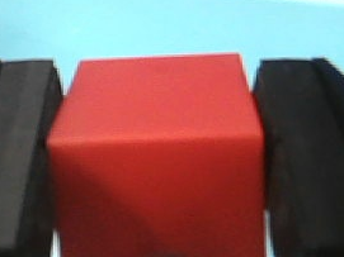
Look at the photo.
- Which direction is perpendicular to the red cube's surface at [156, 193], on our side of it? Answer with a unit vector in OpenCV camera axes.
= [0.02, 0.55, -0.83]
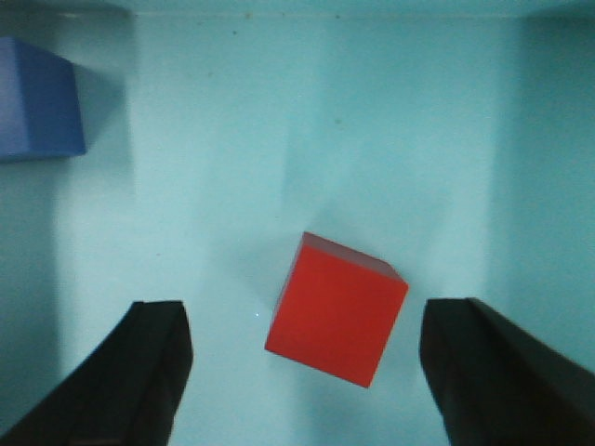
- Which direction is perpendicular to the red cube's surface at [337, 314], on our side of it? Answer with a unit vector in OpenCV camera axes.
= [-0.04, 0.07, -1.00]
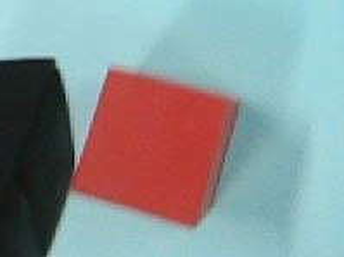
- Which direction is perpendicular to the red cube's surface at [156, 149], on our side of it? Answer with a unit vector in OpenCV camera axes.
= [-0.15, -0.02, -0.99]
